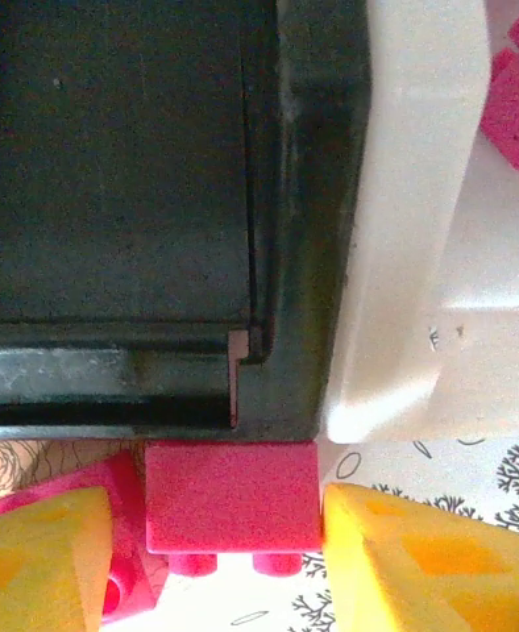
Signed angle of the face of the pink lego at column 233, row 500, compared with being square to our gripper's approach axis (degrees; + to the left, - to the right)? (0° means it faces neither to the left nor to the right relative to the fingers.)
5
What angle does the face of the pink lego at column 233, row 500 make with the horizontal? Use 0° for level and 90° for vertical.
1°
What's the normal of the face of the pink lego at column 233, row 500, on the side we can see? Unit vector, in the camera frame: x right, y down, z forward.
x=0.02, y=-0.08, z=-1.00
